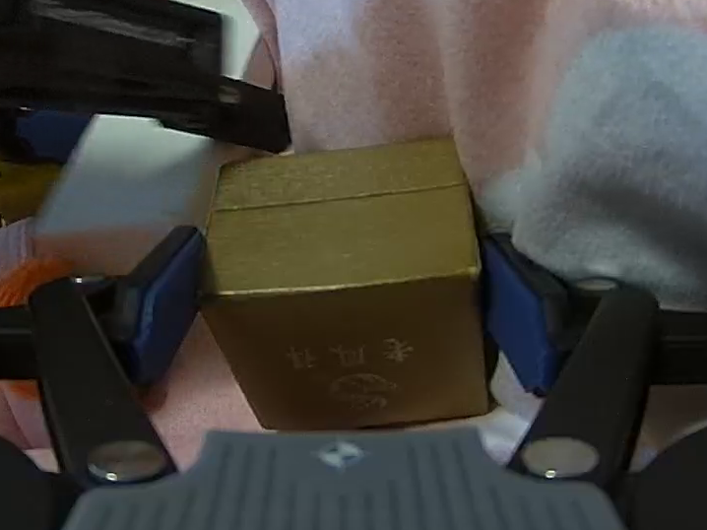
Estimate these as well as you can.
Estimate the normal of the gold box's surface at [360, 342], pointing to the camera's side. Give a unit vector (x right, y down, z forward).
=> [-0.04, 0.68, -0.73]
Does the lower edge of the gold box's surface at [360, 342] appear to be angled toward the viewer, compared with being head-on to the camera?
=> no
